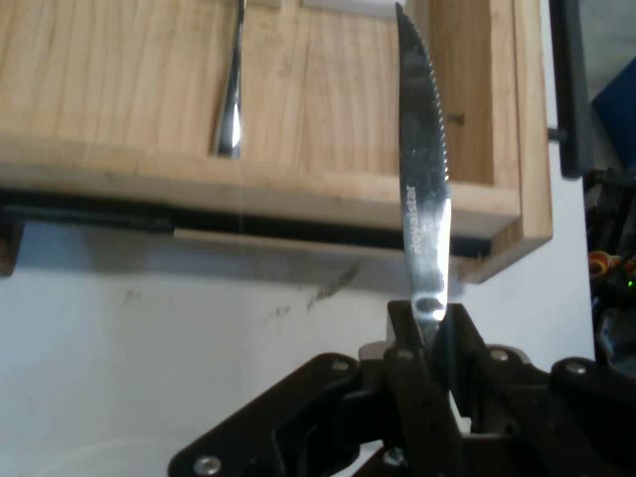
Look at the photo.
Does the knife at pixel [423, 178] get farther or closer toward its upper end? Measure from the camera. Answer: farther
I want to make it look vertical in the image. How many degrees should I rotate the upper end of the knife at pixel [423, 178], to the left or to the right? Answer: turn it 4 deg right
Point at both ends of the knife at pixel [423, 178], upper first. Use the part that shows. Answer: [411, 1] and [435, 346]
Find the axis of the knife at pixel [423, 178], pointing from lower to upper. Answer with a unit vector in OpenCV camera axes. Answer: (-0.03, -0.98, 0.21)
